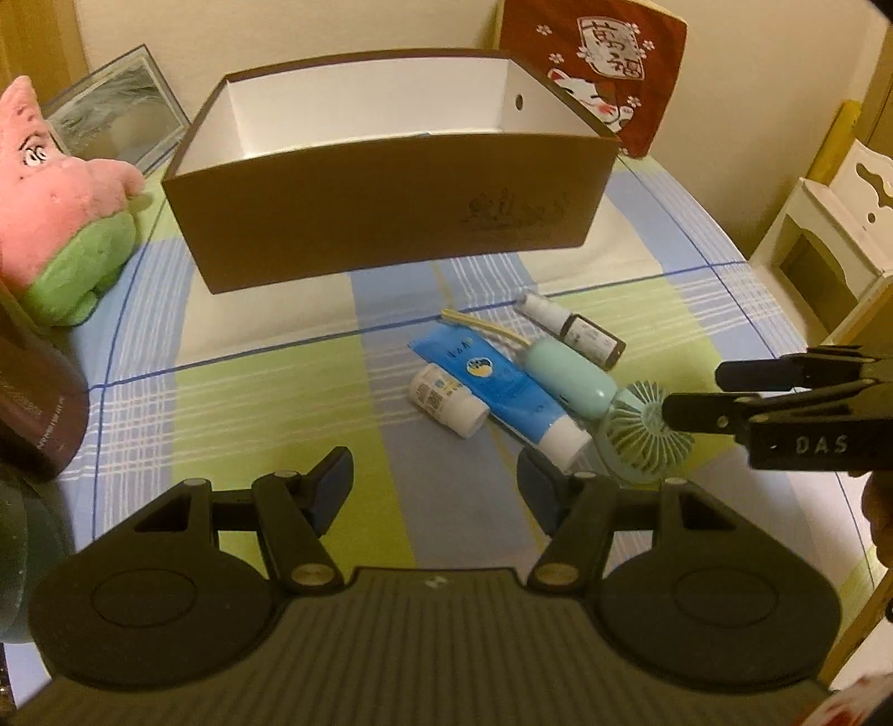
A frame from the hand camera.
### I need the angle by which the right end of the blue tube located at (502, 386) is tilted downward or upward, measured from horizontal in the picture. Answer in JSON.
{"direction": "down", "degrees": 38}

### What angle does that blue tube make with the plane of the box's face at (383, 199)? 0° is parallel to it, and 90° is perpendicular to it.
60°

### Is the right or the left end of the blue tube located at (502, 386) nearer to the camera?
right

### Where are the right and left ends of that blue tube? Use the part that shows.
(580, 449) and (423, 324)

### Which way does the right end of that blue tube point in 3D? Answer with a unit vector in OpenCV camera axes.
x=0.63, y=0.52, z=-0.58

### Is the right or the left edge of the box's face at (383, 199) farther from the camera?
right

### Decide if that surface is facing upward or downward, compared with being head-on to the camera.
down

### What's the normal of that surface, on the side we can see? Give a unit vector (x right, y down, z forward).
x=0.23, y=0.84, z=-0.49

